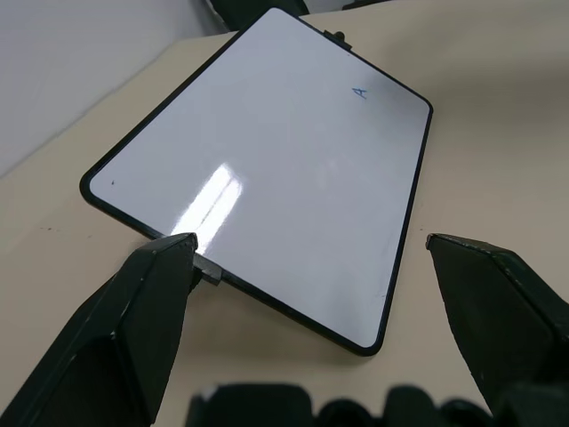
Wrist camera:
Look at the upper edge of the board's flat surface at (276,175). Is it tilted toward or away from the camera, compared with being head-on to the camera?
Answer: away
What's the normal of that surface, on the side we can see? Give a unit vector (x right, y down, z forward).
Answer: [0.35, -0.47, -0.81]
